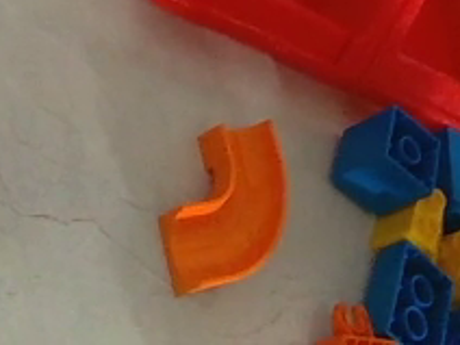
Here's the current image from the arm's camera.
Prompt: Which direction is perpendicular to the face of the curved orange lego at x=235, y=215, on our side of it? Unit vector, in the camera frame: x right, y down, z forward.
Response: (0.38, -0.37, -0.85)

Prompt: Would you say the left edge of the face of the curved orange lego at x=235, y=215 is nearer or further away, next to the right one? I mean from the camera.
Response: nearer

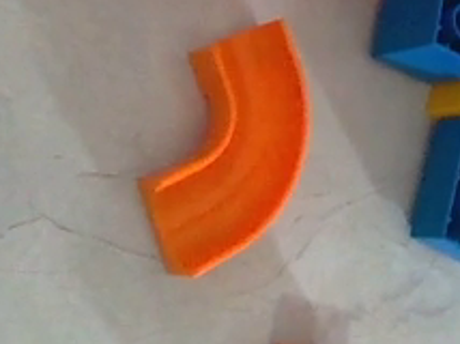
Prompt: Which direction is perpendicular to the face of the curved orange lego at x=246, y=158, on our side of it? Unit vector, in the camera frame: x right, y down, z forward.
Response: (0.26, -0.03, -0.96)

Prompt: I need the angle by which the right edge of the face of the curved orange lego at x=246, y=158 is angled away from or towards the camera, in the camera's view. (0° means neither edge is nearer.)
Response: 16 degrees away

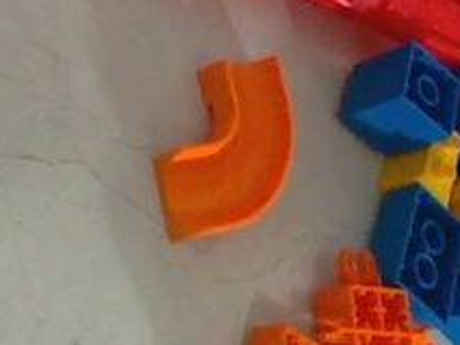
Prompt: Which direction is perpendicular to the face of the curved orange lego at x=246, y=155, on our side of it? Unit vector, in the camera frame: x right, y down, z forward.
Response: (0.42, -0.29, -0.86)

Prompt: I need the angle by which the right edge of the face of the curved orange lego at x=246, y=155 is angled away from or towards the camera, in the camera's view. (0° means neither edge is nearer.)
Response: 27 degrees away

